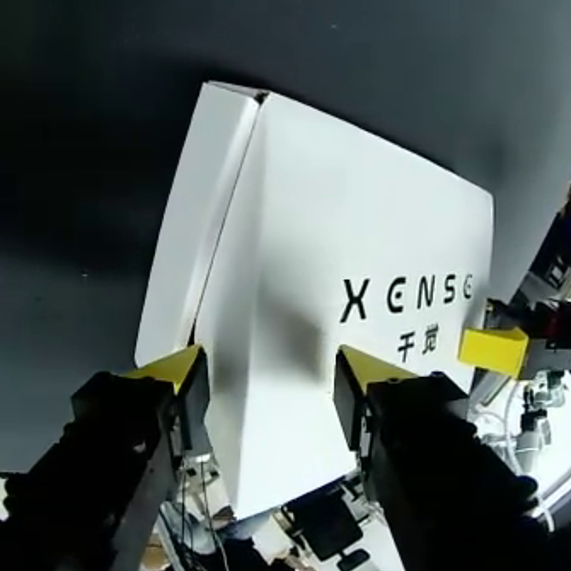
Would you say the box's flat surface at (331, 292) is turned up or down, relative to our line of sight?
Down
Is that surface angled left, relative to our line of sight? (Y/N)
N
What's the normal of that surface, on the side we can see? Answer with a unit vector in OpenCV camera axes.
(0.62, 0.20, -0.76)
